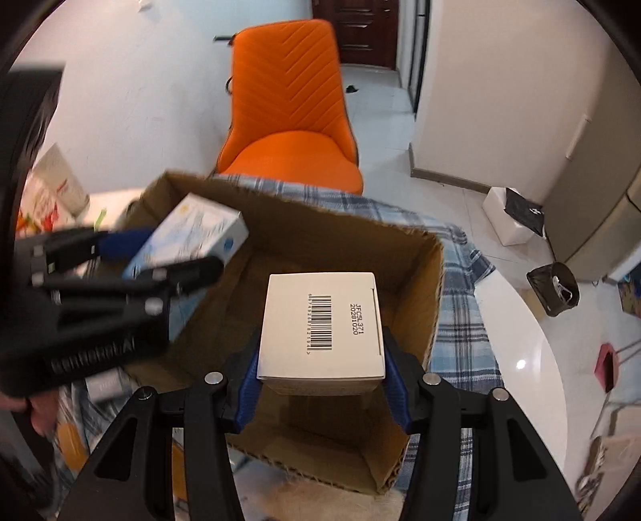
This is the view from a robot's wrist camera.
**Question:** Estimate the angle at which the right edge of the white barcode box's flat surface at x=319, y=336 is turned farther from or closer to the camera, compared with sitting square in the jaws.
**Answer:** 6° closer

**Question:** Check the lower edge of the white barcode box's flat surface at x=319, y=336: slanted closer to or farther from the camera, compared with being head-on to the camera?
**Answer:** closer

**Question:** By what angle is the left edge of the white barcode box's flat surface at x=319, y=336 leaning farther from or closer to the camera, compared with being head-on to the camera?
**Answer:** 6° farther

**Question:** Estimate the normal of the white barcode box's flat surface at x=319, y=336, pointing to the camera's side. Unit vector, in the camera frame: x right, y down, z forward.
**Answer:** (-0.10, -0.61, -0.78)

